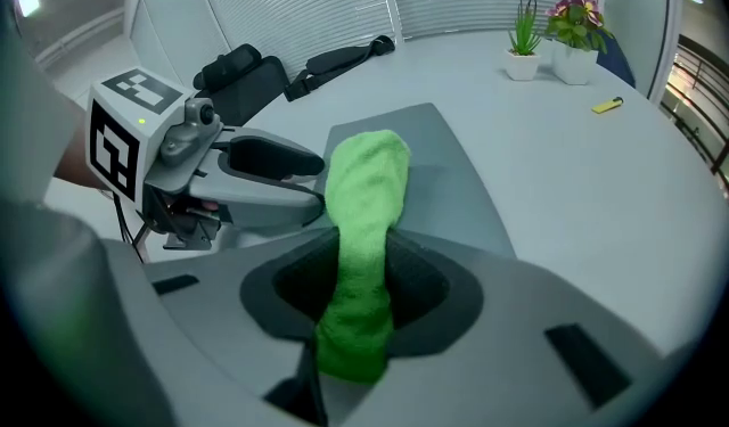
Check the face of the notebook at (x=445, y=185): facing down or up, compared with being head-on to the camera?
Up.
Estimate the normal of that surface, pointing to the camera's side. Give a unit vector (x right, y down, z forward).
[-0.28, -0.47, -0.84]
